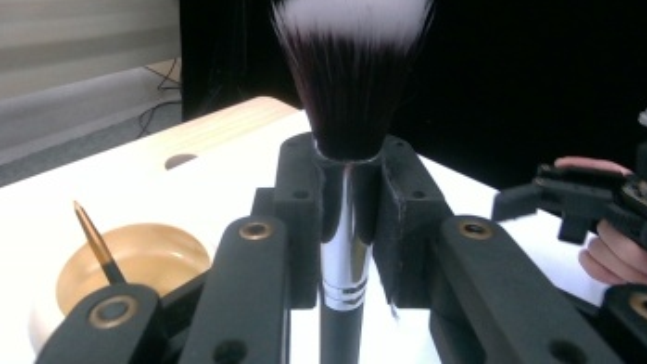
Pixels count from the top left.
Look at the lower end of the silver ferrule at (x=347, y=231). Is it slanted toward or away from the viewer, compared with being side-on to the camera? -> Away
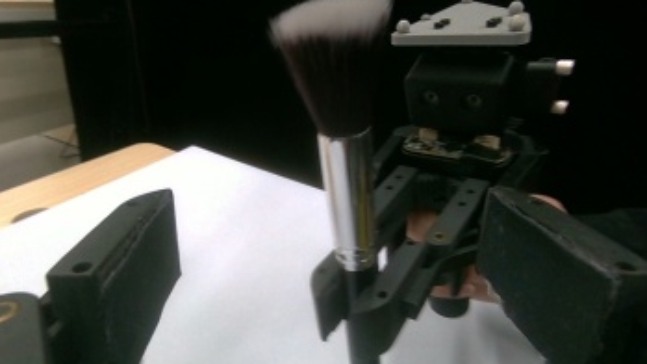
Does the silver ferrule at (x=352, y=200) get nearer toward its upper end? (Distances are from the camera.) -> Yes
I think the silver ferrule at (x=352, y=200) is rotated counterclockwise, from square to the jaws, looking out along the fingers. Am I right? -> Yes
